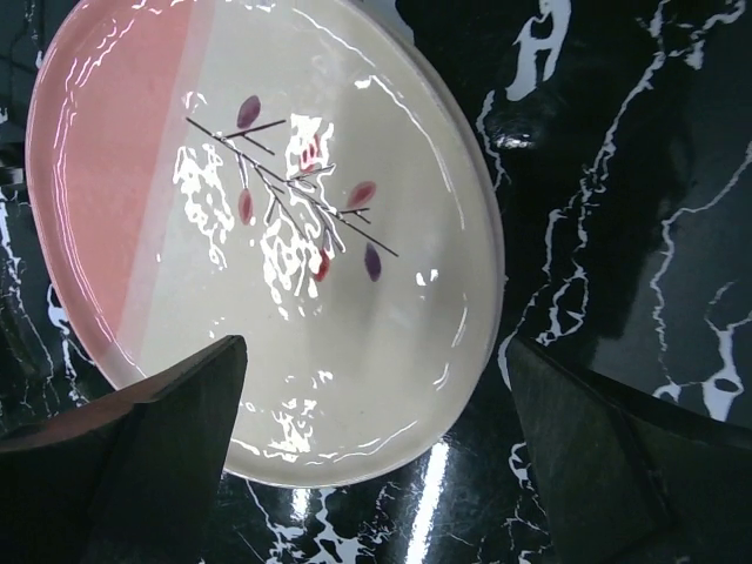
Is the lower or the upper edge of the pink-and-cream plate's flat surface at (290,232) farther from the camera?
lower
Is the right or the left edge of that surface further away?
left
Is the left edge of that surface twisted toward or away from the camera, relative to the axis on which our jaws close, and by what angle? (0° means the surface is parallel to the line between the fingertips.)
21° away
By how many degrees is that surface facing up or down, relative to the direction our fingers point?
28° up
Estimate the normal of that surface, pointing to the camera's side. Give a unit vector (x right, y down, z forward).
x=-0.37, y=0.34, z=-0.86
